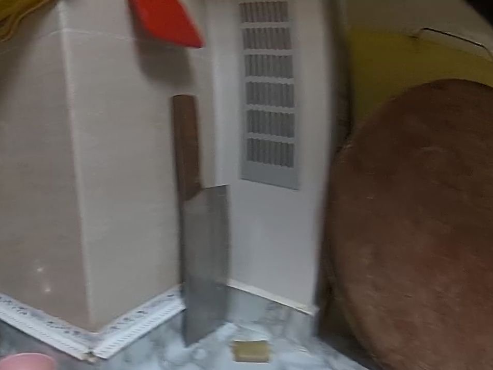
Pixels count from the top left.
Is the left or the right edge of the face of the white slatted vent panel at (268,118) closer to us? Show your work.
Normal (right, down, forward): x=-0.39, y=0.10, z=-0.91
Result: the right edge

